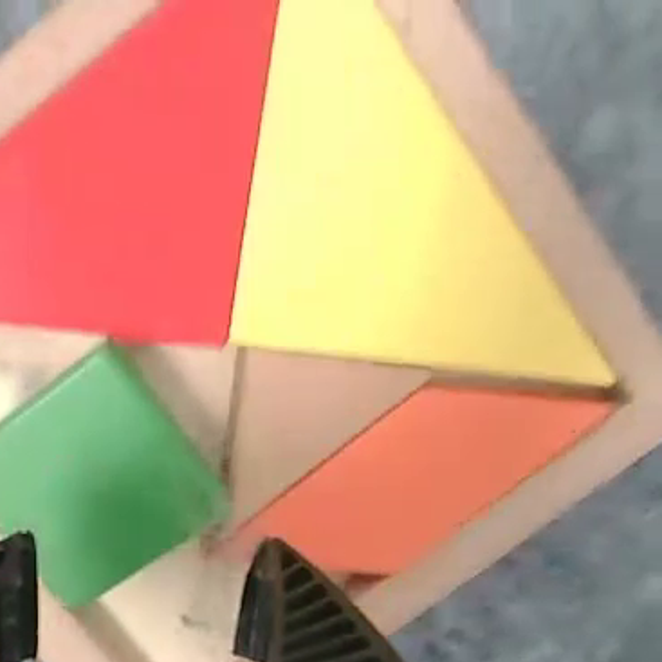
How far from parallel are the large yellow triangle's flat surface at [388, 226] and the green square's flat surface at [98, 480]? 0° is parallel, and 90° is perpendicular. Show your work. Normal (right, down, forward): (0.31, 0.08, -0.95)
Other normal: (0.28, 0.13, -0.95)
Result: 3°
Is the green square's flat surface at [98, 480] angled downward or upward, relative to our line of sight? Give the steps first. Normal (right, down, forward): (0.28, 0.13, -0.95)
Result: Downward
